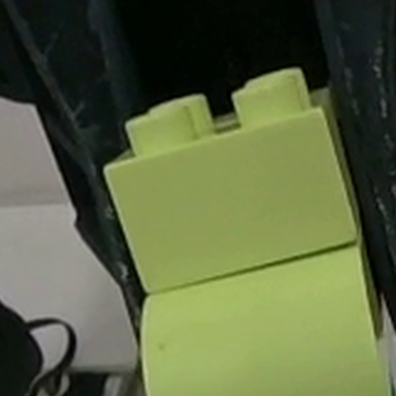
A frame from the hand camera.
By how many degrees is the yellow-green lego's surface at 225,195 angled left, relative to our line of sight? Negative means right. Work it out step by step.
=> Normal (right, down, forward): (-0.21, 0.04, -0.98)
Result: 11
